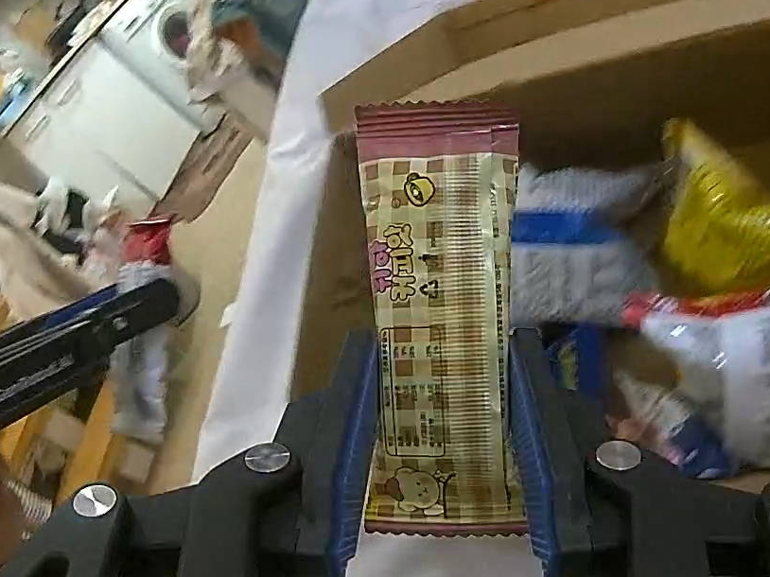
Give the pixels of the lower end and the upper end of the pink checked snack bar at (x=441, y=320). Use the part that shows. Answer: (x=443, y=536) and (x=439, y=102)
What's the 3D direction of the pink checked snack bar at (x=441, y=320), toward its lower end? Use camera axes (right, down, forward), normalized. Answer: [0.00, 1.00, -0.07]
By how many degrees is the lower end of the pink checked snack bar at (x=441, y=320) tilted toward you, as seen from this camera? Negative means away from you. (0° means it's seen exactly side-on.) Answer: 1
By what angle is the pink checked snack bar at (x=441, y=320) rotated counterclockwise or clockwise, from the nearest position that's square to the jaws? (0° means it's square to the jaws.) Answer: CCW by 1 degree
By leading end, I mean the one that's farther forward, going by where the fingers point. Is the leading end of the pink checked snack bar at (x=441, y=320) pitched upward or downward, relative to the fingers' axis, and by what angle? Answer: up by 63 degrees
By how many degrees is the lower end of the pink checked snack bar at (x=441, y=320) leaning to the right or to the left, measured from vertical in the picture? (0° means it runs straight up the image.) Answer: right by 1 degree
